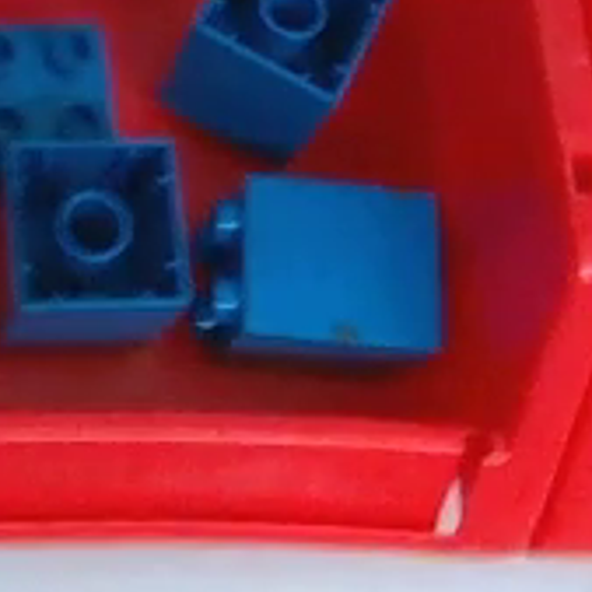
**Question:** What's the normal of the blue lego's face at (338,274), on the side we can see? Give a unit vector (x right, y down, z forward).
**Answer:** (0.27, -0.24, -0.93)

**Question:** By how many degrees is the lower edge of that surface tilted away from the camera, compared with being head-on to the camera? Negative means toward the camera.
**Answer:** -15

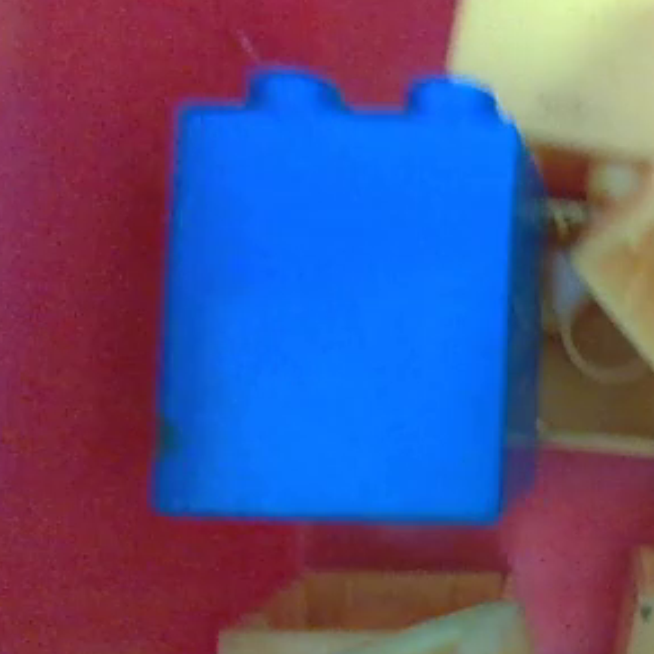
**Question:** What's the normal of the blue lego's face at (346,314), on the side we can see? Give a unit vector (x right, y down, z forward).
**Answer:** (-0.27, -0.06, -0.96)

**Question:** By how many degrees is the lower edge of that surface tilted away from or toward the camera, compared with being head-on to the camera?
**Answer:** Toward by 5 degrees.

